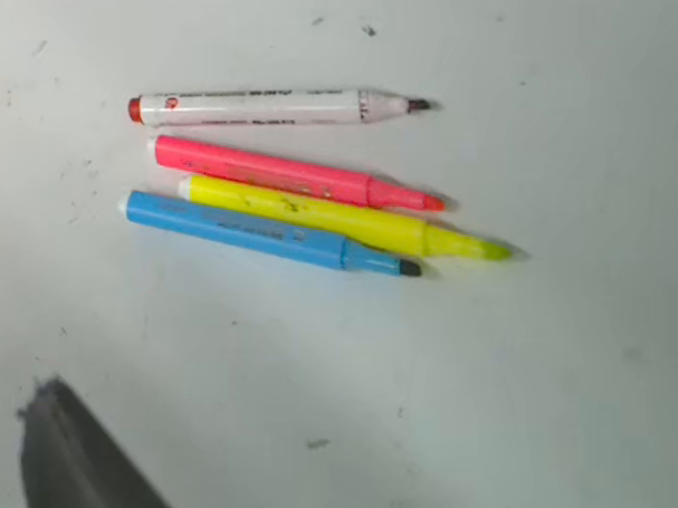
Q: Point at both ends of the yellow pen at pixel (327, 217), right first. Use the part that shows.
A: (510, 257) and (178, 184)
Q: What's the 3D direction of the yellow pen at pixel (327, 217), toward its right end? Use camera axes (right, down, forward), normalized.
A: (0.97, 0.17, -0.16)
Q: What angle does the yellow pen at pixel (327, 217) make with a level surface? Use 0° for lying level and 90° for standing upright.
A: 3 degrees
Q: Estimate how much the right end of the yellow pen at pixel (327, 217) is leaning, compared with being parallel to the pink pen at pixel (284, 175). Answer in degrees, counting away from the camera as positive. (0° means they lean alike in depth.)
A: 1
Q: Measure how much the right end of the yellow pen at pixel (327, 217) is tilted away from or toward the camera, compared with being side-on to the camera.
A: toward by 10 degrees
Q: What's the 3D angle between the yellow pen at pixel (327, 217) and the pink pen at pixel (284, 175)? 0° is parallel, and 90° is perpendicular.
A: 1 degree
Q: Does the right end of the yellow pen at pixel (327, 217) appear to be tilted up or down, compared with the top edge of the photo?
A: down
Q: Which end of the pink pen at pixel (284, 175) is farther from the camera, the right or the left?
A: left
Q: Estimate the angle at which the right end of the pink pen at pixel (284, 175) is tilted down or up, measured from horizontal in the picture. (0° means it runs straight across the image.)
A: down by 11 degrees
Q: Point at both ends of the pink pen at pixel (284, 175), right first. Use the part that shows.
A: (444, 206) and (151, 148)
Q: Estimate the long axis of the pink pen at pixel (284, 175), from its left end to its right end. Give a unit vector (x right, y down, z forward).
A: (0.97, 0.17, -0.17)
